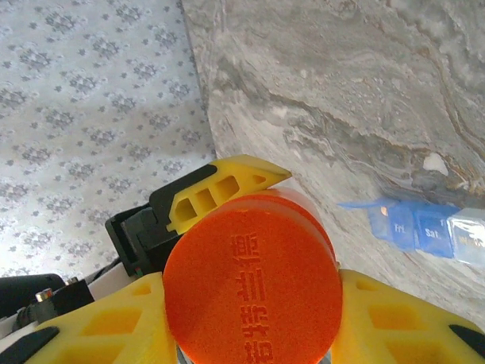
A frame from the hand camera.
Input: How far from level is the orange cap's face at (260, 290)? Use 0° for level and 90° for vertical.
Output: 60 degrees
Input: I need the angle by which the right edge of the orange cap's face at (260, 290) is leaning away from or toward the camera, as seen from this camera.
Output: toward by 5 degrees
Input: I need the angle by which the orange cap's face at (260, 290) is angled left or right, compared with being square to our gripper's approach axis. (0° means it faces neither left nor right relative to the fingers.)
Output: left by 7 degrees
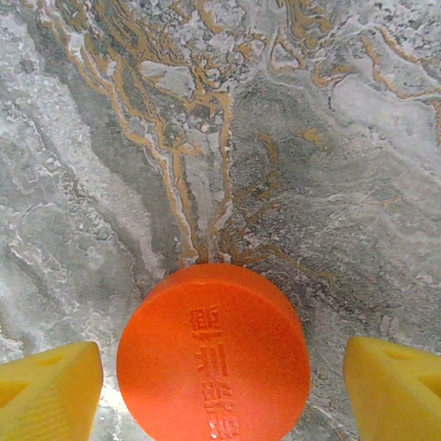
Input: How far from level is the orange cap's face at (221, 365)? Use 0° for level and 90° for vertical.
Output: 1 degree
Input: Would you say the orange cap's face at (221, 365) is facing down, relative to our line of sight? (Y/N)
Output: Y
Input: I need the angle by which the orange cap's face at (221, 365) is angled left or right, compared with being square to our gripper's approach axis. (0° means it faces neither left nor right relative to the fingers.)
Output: left by 5 degrees
